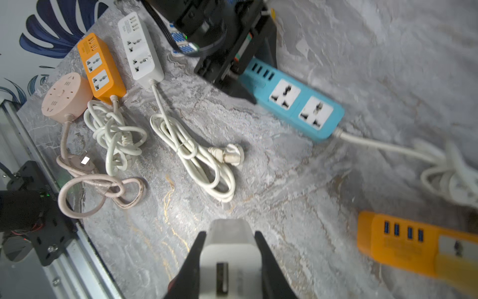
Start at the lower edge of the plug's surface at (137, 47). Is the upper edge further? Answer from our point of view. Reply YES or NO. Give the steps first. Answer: Normal (right, down, forward): (-0.11, -0.23, -0.97)
Result: YES
